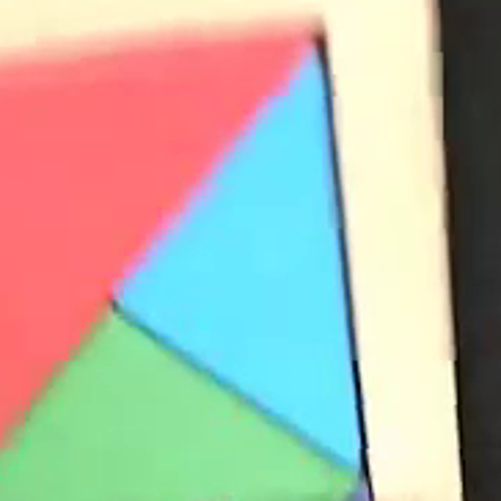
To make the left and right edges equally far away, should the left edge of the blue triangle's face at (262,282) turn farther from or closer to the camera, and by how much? turn it 1 degree closer to the camera
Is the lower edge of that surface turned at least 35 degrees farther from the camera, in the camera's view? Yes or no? no
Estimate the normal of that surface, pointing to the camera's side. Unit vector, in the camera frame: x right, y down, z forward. x=-0.03, y=0.32, z=-0.95
